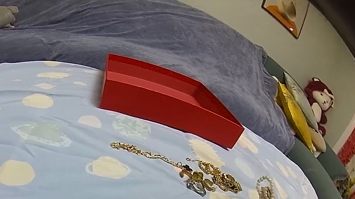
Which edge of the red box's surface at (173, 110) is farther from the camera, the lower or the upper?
The lower edge.
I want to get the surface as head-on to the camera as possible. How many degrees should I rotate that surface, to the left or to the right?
Turn it 13 degrees to the left.
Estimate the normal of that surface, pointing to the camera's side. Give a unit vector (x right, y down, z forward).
x=0.23, y=0.39, z=-0.89
